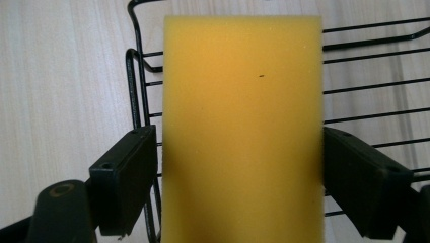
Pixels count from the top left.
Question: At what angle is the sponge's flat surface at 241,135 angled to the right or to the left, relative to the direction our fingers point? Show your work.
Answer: Normal (right, down, forward): (0.02, -0.02, -1.00)
Fingers: (-0.01, -0.31, 0.95)
Result: 0°.

